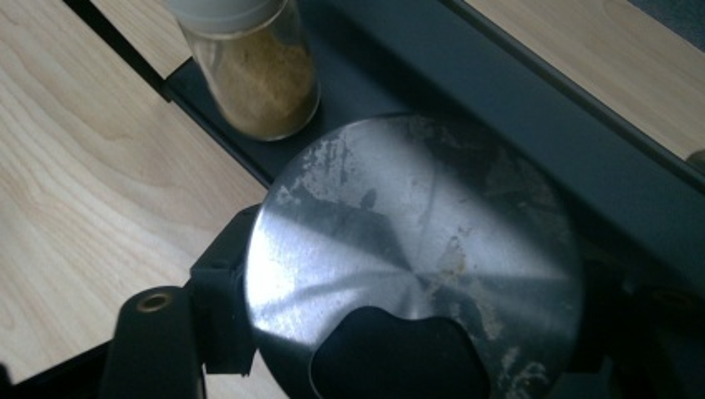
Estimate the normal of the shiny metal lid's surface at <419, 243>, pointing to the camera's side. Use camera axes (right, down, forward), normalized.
[-0.04, -0.19, -0.98]
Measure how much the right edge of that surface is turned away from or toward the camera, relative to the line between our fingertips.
3° toward
